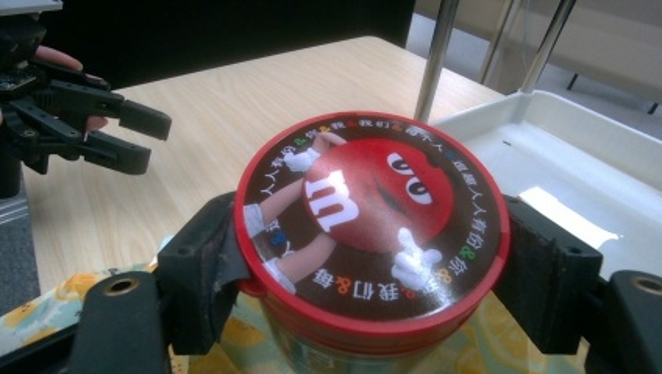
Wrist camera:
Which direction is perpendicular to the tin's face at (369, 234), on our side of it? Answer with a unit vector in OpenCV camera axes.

(0.04, -0.59, -0.80)

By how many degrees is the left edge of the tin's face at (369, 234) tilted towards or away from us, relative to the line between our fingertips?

2 deg towards.

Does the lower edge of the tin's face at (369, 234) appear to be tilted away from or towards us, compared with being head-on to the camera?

Towards.

